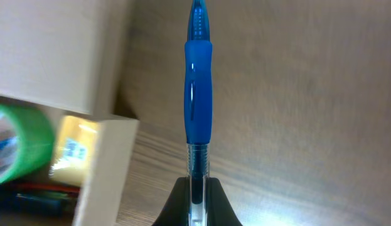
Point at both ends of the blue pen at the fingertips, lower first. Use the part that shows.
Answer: (198, 225) and (198, 0)
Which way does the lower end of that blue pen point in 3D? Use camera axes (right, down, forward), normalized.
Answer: x=0.01, y=0.99, z=0.17
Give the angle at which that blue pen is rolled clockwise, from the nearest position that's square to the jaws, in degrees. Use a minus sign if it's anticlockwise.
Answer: 0
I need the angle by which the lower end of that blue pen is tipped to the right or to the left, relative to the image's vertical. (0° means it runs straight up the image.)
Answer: 0°
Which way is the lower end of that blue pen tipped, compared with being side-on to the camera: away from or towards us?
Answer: away from us
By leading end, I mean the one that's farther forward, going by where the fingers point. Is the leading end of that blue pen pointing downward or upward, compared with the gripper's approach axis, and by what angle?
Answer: 75° upward
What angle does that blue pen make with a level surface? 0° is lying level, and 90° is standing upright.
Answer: 12°
